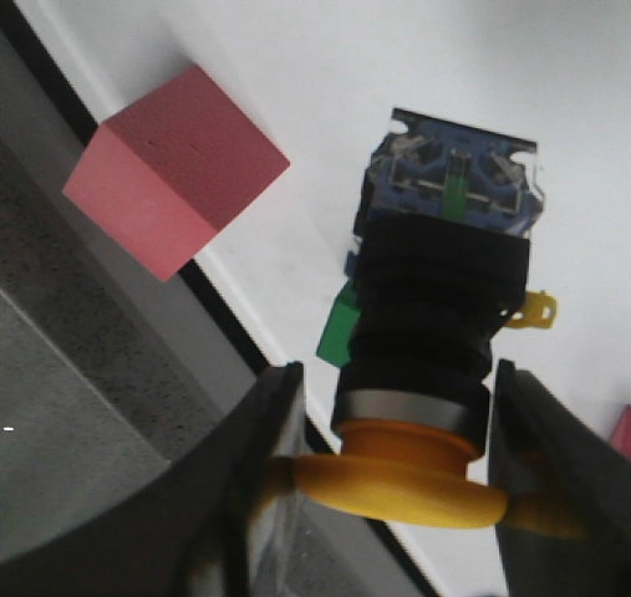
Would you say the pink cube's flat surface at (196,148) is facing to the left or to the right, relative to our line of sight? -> to the right
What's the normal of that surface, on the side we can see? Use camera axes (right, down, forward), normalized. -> (0.57, -0.29, -0.77)
